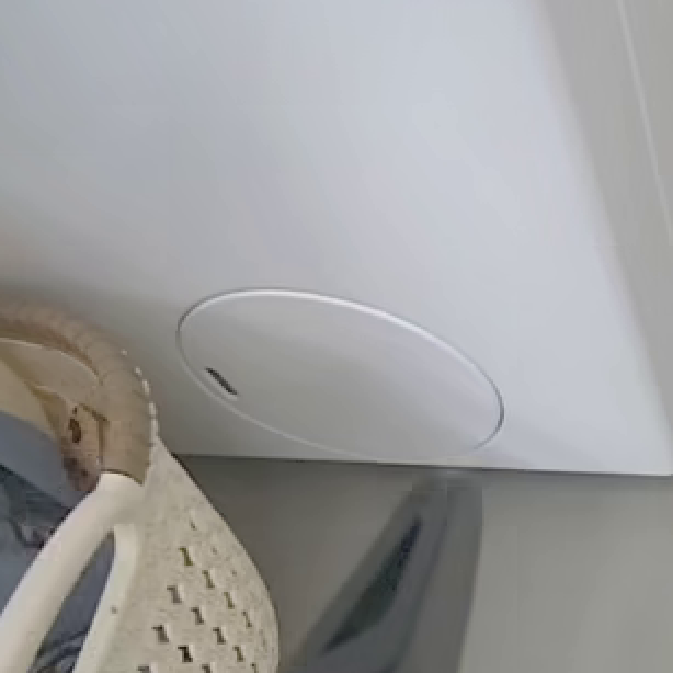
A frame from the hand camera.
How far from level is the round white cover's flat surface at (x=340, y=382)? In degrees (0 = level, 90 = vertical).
90°
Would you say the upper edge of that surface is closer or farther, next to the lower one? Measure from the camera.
Closer
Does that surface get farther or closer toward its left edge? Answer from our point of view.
Farther
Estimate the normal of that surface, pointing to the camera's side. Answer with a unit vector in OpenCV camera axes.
(-0.28, 0.83, -0.49)
